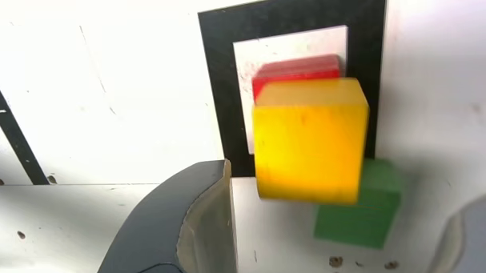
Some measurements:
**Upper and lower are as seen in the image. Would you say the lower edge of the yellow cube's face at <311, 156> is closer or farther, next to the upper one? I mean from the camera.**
farther

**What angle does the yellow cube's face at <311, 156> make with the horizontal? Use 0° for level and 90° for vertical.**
4 deg

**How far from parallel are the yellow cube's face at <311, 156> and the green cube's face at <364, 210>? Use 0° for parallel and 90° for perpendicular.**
5 deg

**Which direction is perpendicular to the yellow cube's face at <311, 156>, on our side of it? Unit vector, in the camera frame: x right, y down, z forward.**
x=-0.23, y=0.30, z=-0.92

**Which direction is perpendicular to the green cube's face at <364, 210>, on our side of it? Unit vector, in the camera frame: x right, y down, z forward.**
x=-0.21, y=0.38, z=-0.90

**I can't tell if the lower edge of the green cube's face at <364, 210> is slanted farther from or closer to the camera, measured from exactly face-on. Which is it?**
farther from the camera

